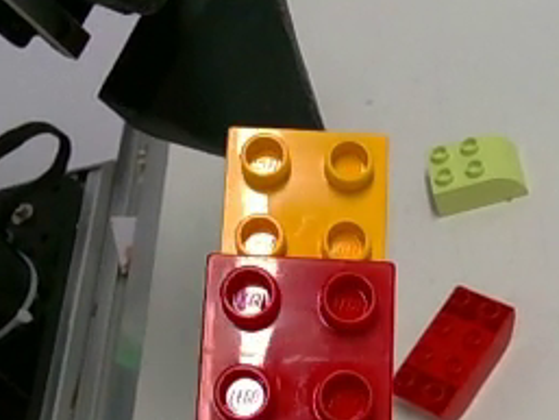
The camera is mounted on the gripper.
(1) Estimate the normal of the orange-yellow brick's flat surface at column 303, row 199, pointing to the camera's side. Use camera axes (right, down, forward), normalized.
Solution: (-0.15, -0.41, -0.90)
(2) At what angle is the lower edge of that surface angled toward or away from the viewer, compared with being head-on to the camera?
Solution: toward by 25 degrees
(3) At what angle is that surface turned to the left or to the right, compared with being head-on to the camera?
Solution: left by 8 degrees
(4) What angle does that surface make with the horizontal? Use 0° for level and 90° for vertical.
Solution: 21 degrees
